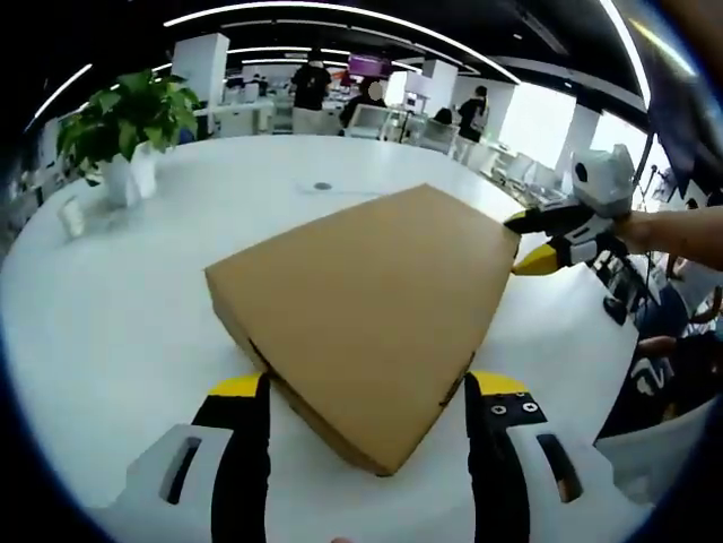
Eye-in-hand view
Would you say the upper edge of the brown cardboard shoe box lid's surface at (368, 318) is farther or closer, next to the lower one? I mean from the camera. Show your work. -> Normal (right, down, forward): [0.16, -0.72, -0.67]
Result: farther
